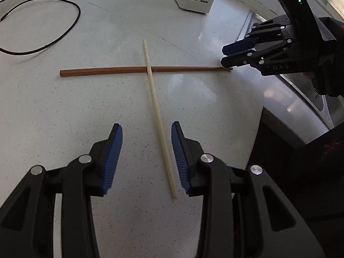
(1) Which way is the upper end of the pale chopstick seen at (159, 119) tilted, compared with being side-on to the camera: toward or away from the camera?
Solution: Away
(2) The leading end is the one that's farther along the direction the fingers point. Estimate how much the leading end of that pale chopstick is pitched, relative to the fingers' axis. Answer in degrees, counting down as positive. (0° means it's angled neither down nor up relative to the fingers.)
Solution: -40
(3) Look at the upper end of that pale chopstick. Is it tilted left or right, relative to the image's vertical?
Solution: Left
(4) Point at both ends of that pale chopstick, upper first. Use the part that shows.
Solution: (142, 39) and (174, 198)
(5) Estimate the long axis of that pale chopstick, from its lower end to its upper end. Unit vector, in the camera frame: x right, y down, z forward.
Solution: x=-0.22, y=-0.92, z=0.32
